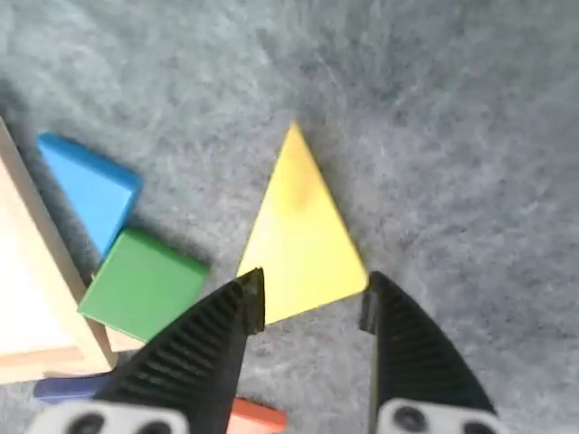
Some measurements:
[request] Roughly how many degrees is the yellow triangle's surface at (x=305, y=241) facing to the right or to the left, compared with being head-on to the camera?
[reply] 0°
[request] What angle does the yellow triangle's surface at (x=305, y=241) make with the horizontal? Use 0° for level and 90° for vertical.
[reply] 0°
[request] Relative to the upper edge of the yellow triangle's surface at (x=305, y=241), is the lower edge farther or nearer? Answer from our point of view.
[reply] Farther
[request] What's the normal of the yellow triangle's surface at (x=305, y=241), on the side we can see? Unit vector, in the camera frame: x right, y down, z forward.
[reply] (-0.04, 0.48, -0.88)
